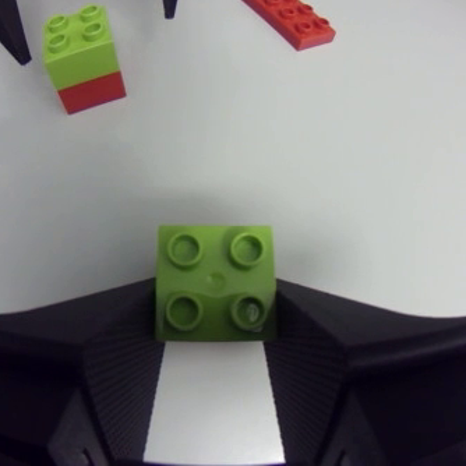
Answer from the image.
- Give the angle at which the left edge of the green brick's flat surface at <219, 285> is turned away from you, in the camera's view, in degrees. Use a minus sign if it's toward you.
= -4
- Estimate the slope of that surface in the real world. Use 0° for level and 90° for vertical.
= 2 degrees
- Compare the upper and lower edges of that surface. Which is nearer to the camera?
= lower
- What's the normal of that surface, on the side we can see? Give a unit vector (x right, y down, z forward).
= x=0.11, y=-0.30, z=-0.95
